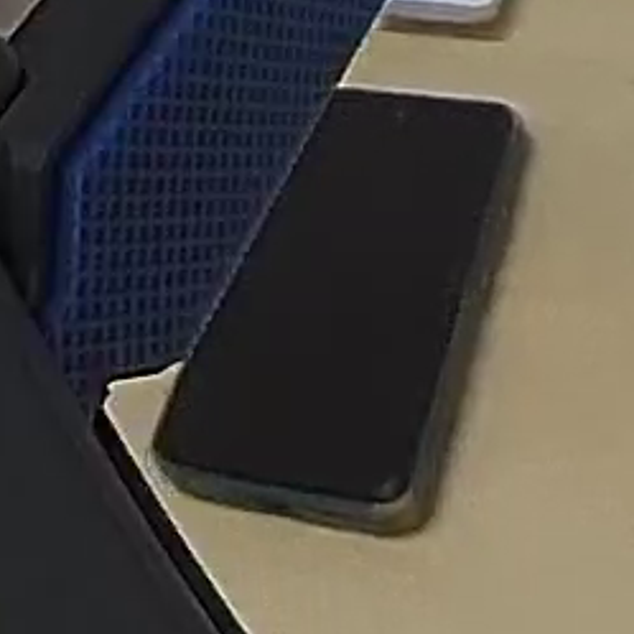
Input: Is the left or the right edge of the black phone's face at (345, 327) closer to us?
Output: right
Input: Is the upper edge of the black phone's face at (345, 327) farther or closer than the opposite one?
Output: farther
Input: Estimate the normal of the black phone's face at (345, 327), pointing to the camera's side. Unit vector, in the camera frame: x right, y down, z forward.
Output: x=-0.26, y=-0.63, z=-0.73
